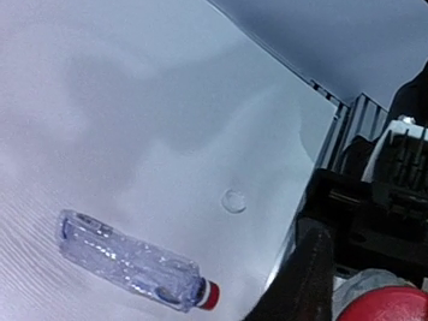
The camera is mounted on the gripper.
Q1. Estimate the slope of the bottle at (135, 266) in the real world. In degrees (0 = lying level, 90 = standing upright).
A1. 4 deg

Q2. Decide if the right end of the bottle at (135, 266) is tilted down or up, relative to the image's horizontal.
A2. down

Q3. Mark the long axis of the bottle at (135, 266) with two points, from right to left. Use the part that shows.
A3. (217, 298) and (56, 225)

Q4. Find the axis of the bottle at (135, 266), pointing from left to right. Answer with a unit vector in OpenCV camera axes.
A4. x=0.90, y=0.42, z=0.12

